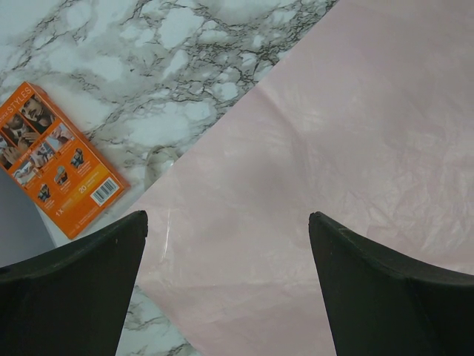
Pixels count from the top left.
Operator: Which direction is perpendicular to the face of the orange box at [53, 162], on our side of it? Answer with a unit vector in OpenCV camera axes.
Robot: x=-0.05, y=0.09, z=-0.99
